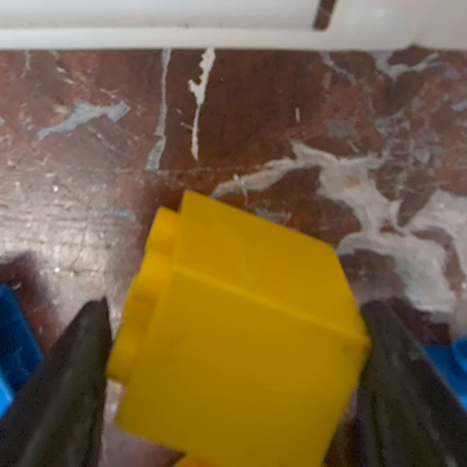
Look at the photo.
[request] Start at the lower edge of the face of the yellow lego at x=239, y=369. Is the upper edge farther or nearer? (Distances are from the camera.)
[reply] Nearer.
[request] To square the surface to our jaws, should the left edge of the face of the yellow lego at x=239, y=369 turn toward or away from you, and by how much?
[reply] Turn it 2° away from me.
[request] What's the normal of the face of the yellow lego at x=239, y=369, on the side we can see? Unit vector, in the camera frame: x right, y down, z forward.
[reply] (0.03, 0.38, -0.92)
